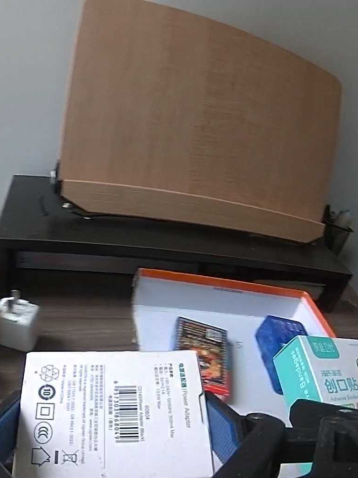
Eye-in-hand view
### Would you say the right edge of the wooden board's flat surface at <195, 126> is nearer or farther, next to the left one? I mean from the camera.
farther

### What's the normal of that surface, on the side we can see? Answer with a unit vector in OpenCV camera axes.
(0.35, 0.24, -0.91)

